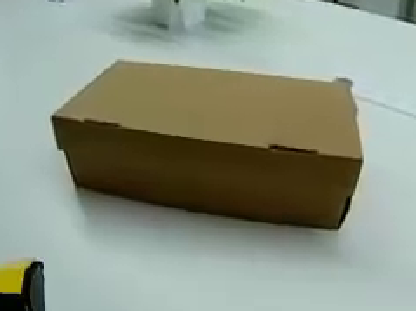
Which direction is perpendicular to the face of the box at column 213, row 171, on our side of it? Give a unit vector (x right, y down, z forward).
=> (-0.25, 0.62, -0.75)
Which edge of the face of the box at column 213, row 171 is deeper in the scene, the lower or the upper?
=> lower
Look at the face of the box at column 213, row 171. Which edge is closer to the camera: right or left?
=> right
